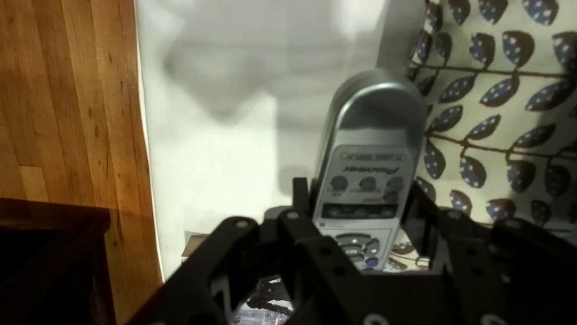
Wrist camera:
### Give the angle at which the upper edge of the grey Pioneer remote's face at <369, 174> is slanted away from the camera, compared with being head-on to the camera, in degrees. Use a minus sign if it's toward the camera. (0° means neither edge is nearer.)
-31

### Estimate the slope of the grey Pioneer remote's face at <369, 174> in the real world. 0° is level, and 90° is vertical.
11 deg

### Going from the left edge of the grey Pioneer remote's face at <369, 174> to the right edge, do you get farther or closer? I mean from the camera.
farther

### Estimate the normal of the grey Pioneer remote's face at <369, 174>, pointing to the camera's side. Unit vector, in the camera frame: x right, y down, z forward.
(0.12, 0.46, -0.88)

